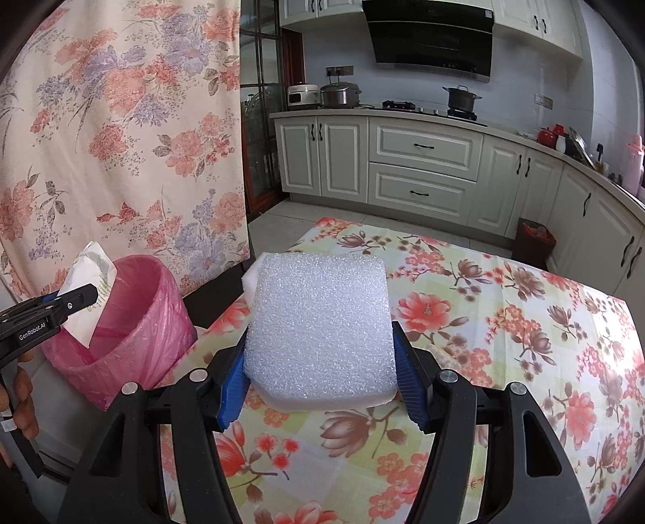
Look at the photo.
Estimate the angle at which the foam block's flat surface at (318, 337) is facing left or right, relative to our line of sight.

4 degrees left

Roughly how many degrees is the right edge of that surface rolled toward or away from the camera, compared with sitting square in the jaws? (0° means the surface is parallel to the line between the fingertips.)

3 degrees toward

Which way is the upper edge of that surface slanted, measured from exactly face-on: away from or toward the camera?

away

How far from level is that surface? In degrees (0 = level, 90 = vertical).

15 degrees

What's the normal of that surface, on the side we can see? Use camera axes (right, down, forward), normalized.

x=-0.05, y=-0.62, z=-0.78

